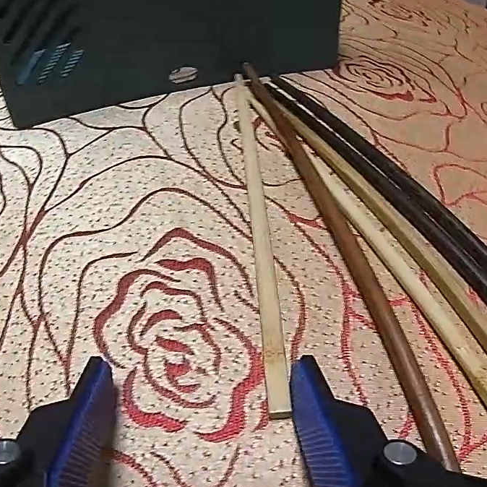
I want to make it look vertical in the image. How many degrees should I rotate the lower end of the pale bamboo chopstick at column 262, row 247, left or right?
Turn it left by 7°
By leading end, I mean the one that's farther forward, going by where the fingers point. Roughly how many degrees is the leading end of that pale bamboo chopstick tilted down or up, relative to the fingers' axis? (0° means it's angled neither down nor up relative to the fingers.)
Up by 34°
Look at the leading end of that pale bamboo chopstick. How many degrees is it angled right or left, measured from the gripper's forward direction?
Right by 1°
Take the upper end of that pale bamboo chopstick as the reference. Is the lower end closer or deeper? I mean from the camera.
Closer
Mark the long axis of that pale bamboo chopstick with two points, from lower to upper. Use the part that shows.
column 280, row 418 and column 238, row 77
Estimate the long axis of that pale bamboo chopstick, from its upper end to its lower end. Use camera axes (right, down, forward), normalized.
(0.06, 0.74, -0.67)
